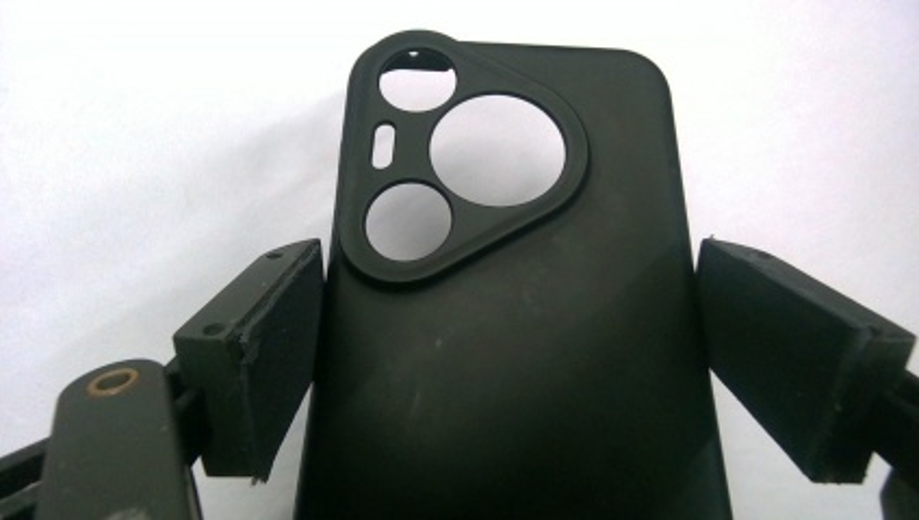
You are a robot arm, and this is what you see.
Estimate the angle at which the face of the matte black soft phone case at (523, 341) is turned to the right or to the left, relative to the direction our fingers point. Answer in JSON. {"direction": "left", "degrees": 1}
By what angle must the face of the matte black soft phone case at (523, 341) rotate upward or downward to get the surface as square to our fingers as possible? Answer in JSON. {"turn": "down", "degrees": 33}
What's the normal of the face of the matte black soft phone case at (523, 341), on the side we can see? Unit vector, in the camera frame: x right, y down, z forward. (-0.01, -0.27, -0.96)
